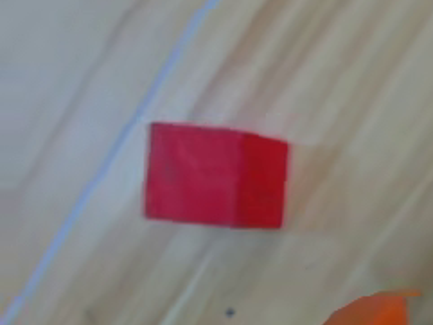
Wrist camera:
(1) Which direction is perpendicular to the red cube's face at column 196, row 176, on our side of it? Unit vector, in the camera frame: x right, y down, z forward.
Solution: x=-0.54, y=-0.06, z=-0.84
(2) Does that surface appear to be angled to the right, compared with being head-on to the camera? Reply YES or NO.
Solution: NO
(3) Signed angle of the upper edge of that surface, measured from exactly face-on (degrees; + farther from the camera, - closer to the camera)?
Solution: 3
